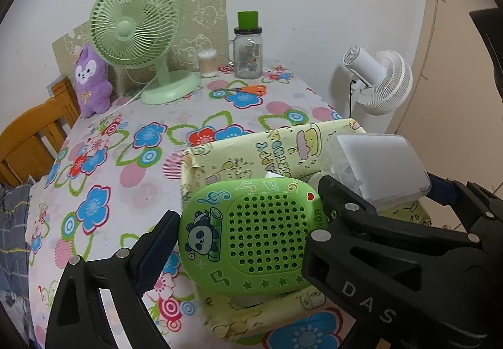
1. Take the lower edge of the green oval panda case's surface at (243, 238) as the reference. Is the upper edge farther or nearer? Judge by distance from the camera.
Farther.
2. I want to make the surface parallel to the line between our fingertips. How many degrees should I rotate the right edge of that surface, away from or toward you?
Turn it toward me by 2°.
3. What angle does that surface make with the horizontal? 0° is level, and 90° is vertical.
11°.
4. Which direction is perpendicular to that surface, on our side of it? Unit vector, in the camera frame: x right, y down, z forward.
(0.03, -0.46, -0.89)
